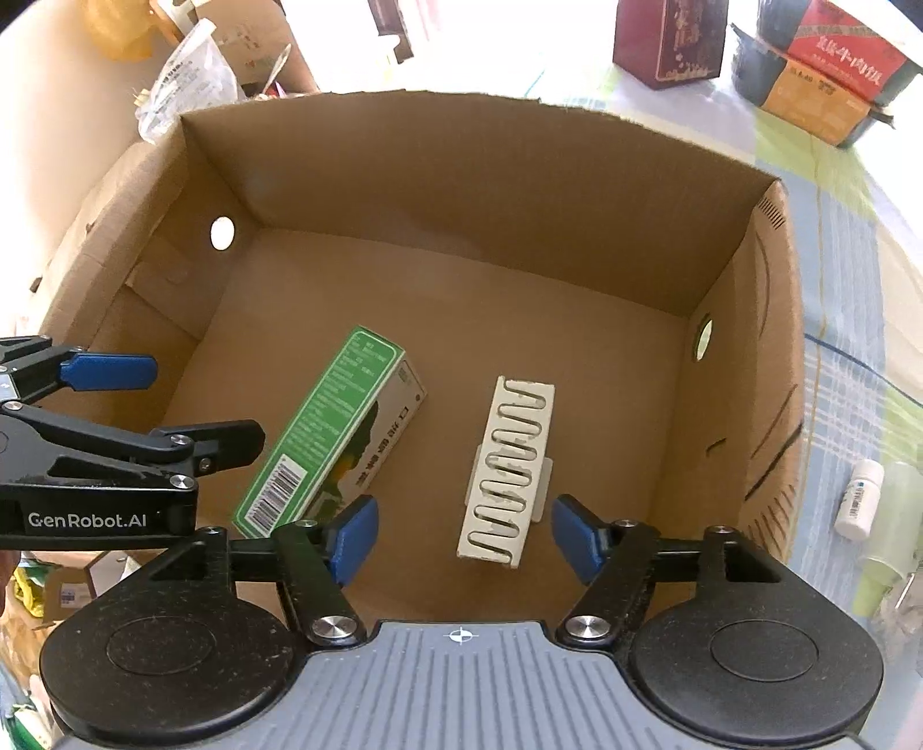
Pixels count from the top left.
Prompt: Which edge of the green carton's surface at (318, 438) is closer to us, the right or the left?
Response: right

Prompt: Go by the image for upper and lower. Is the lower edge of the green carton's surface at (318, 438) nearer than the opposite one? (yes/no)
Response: yes

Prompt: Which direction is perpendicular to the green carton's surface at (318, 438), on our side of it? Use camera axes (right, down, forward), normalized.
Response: (-0.09, -0.35, -0.93)

